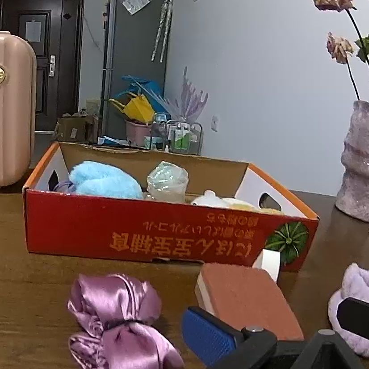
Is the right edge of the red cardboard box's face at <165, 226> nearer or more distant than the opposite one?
More distant

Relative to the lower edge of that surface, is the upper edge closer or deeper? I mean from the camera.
Closer

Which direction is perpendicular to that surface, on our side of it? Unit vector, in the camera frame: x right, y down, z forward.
x=0.21, y=0.36, z=-0.91

